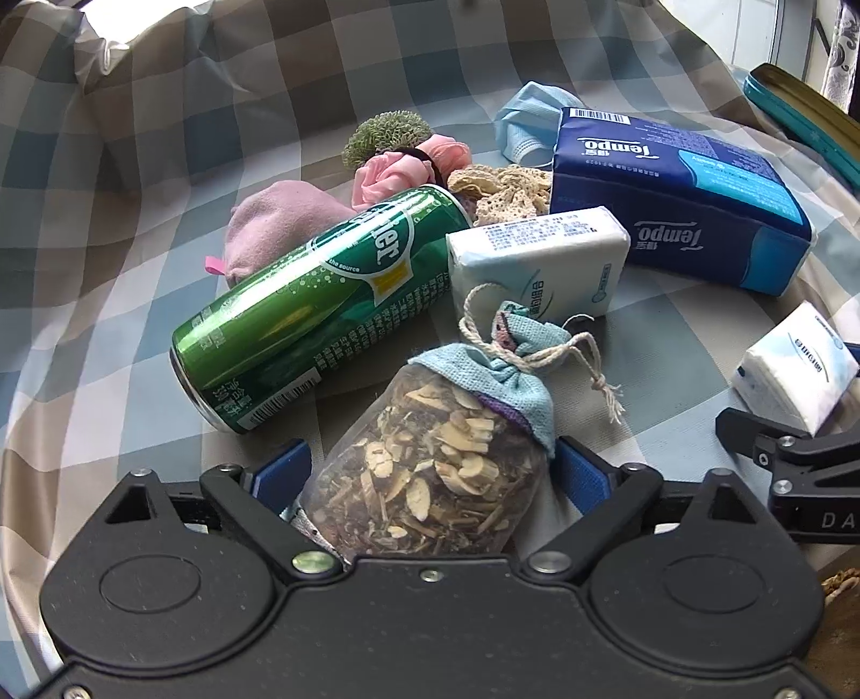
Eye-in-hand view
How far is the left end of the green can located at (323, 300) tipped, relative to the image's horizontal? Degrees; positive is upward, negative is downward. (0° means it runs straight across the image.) -36
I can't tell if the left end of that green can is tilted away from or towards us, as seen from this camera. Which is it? towards us
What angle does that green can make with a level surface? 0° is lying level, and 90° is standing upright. 2°
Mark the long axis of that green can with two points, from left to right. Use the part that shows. (193, 404) and (462, 205)
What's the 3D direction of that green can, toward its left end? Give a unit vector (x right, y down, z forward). [-0.74, 0.61, -0.28]
